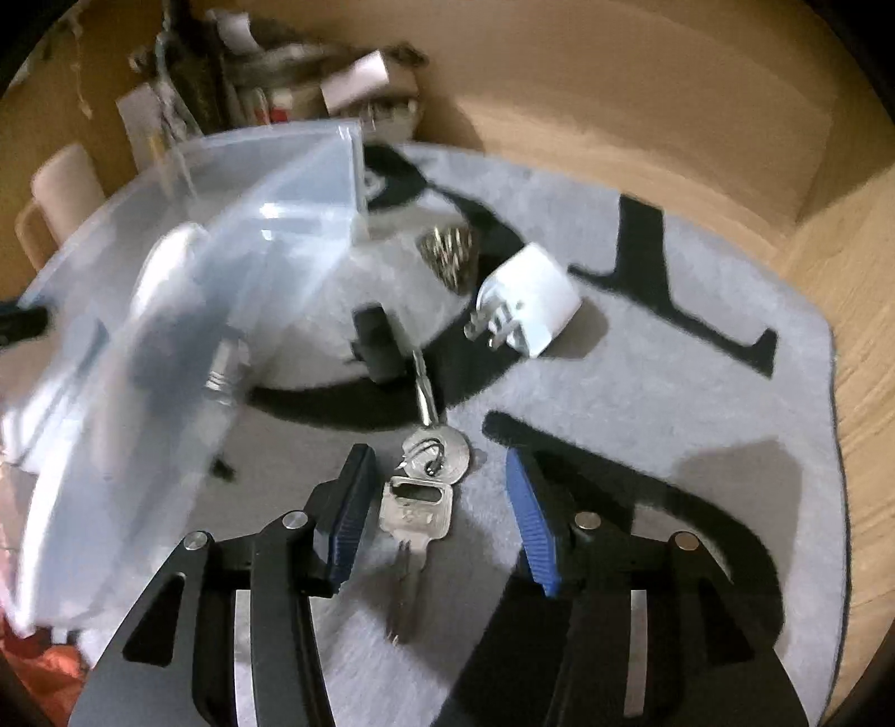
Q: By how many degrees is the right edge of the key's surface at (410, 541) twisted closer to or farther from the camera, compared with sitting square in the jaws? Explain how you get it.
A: Normal (right, down, forward): [0.01, -0.58, -0.81]
Line between the fingertips: [1.00, 0.00, 0.03]
Result: Closer by 1 degree
